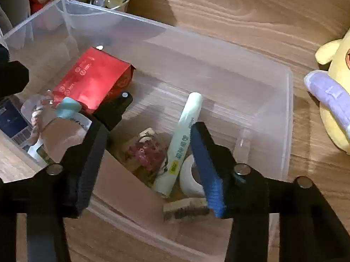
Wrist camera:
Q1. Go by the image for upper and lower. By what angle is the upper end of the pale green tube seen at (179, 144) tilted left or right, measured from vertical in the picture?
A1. 18 deg right

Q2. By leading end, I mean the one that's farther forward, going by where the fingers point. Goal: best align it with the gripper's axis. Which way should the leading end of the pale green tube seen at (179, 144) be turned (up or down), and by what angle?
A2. turn it 28 deg down

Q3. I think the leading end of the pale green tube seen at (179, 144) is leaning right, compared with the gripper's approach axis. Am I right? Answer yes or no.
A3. yes

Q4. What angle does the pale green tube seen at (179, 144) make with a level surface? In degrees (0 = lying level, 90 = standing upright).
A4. 3 deg

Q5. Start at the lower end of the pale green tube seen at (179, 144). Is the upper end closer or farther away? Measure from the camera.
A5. farther away

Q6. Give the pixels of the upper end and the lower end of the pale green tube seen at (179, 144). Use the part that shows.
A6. (195, 92) and (160, 196)

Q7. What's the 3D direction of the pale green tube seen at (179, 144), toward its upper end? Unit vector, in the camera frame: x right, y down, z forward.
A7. (0.27, -0.79, 0.54)

